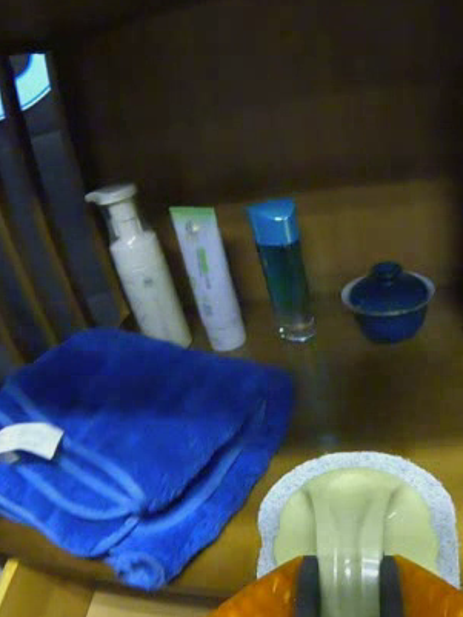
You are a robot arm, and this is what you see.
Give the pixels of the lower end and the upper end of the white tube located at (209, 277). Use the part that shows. (231, 351) and (189, 203)
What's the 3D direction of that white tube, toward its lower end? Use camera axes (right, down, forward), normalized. [0.24, 0.93, 0.28]
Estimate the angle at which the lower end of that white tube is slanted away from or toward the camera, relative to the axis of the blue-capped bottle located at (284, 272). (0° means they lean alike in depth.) Toward by 10°
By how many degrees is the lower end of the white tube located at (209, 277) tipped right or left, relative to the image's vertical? Right by 16°
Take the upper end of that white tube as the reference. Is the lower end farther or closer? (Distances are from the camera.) Farther
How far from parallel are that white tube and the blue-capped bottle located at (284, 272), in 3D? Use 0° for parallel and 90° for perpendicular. 10°
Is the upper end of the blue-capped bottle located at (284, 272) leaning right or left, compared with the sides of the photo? Left
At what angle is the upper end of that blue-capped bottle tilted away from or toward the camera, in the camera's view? Toward by 23°
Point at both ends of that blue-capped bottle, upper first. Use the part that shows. (270, 200) and (299, 343)
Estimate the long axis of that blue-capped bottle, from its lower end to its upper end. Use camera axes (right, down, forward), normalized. [-0.22, -0.87, -0.44]
